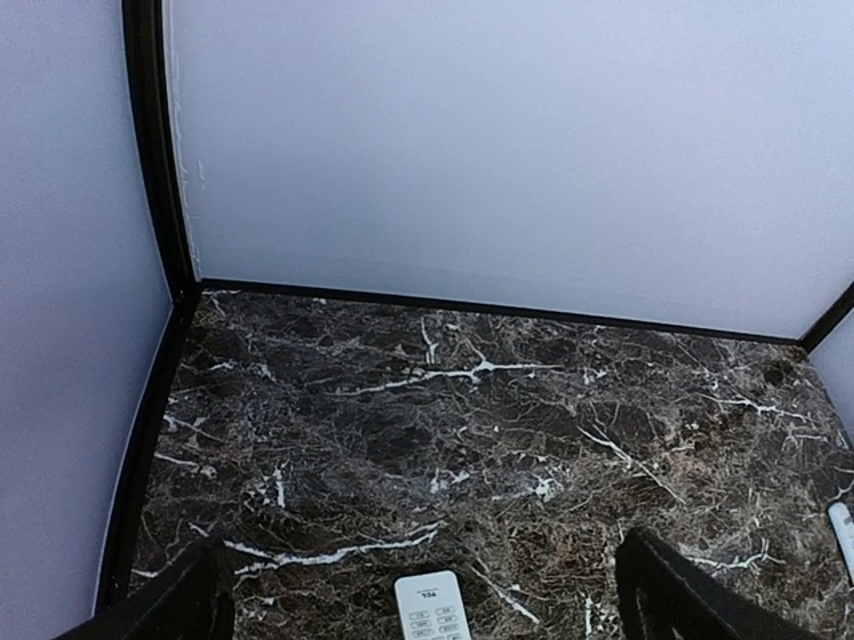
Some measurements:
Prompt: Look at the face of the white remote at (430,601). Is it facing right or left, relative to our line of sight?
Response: right

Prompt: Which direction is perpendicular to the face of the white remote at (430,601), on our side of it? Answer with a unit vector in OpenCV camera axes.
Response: x=0.21, y=-0.67, z=-0.71

